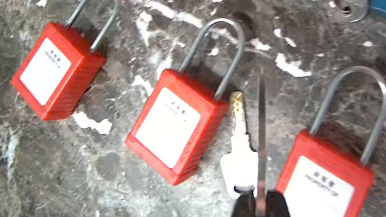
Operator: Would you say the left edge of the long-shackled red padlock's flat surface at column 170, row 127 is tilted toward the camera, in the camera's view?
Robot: no
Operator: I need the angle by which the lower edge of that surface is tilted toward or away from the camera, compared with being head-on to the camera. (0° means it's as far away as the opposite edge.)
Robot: 5 degrees away from the camera
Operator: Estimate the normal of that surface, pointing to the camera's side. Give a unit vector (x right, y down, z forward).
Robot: [-0.43, 0.04, -0.90]
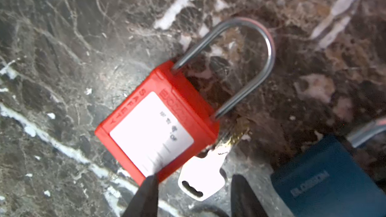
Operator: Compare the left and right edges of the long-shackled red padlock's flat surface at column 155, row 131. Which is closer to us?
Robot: the right edge
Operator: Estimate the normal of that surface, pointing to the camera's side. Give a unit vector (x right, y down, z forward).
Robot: [-0.19, 0.36, -0.91]
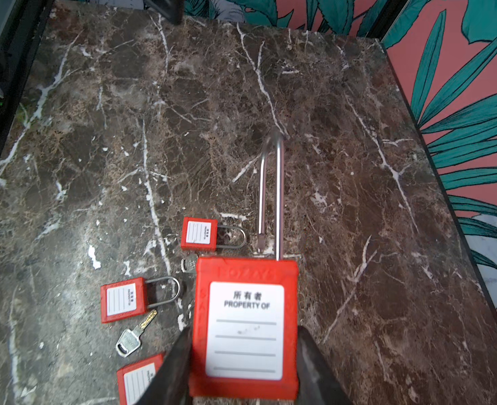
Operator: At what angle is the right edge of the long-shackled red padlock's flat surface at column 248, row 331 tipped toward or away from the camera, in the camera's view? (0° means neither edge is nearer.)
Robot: 2 degrees away from the camera
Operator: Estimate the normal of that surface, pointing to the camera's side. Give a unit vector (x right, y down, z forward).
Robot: [0.04, -0.15, -0.99]
